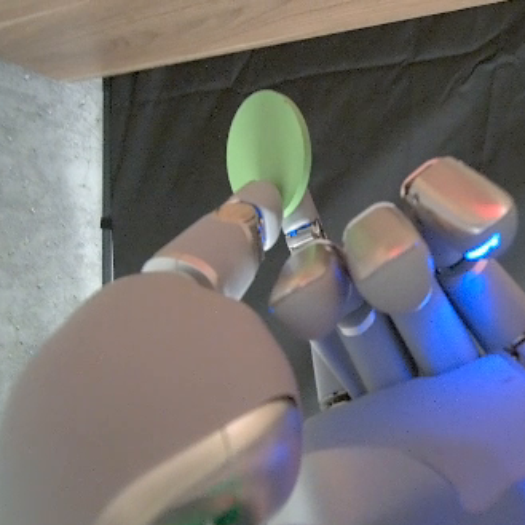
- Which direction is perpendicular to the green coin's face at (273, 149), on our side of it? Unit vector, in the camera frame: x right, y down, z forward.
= [-0.64, 0.02, -0.77]
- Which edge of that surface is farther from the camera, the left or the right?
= the left edge
